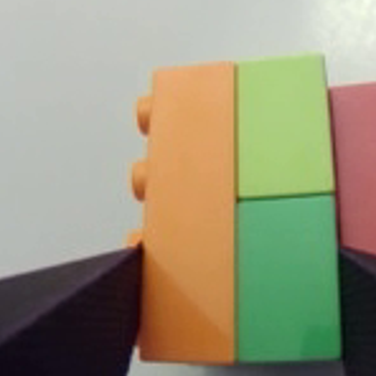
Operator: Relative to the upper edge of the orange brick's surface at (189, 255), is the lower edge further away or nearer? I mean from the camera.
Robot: nearer
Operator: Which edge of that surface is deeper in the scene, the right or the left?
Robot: left
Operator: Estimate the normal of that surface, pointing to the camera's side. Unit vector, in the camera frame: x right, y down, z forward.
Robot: [-0.23, -0.33, -0.92]
